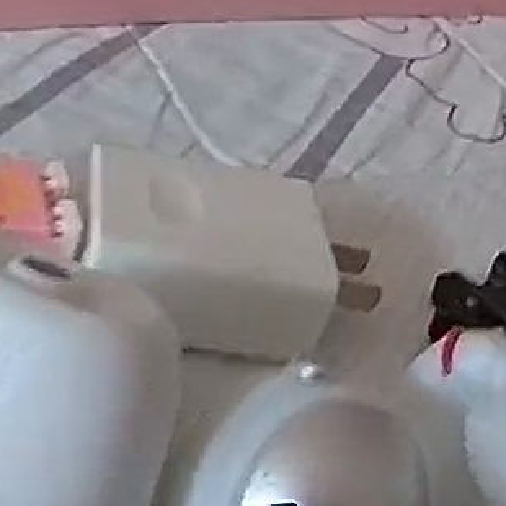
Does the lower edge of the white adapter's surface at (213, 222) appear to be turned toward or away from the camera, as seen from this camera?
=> toward the camera
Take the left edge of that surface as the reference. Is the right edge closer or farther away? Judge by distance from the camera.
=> farther away
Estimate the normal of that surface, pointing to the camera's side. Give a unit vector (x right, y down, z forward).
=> x=0.28, y=-0.73, z=-0.63
